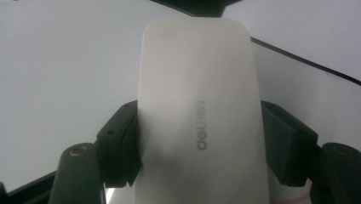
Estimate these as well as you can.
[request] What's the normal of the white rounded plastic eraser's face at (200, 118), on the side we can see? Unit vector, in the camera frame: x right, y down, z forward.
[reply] [0.01, -0.25, -0.97]
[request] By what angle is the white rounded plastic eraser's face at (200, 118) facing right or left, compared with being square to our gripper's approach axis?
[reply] 0°
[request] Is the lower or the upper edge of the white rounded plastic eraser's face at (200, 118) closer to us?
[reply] Lower
